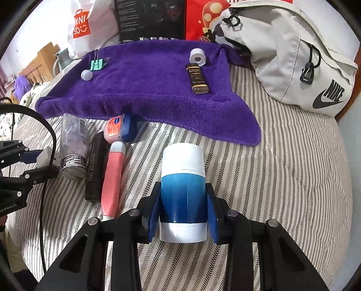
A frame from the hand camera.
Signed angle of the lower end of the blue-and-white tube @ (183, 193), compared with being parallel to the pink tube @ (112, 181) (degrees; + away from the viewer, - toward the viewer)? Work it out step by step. Ends: lower (185, 243); upper (181, 143)
Axis, upper to lower (right, down, forward): x=0.03, y=0.89, z=-0.45
Other ends: lower (108, 221); upper (119, 141)
Other axis, upper to lower: x=0.01, y=0.87, z=-0.49
Result: 3
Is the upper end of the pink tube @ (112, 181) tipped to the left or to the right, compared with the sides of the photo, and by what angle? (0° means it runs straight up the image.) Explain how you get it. Ends: upper (119, 141); lower (108, 221)
Result: To the right by 8°.
